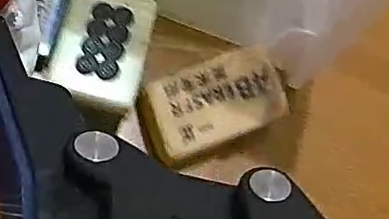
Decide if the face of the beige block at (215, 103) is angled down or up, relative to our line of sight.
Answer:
Up
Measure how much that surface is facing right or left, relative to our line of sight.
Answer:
Right by 21°
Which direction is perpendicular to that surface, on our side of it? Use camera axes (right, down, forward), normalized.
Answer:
[0.31, -0.32, -0.90]
